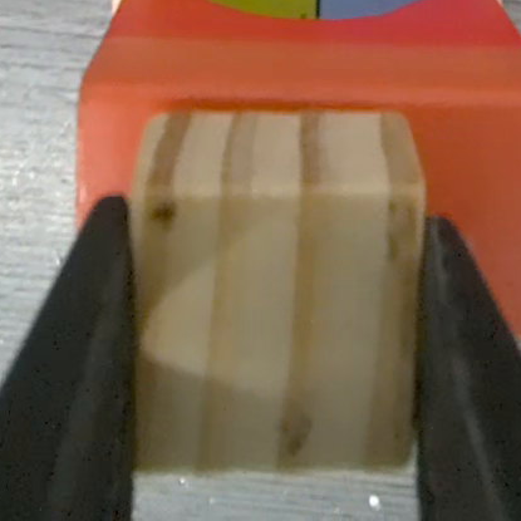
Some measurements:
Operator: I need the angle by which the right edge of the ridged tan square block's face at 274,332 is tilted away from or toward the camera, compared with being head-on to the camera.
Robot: 0 deg
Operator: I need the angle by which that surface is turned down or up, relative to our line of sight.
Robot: 30 deg down
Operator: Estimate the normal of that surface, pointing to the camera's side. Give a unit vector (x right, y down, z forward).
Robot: x=-0.02, y=0.45, z=-0.89
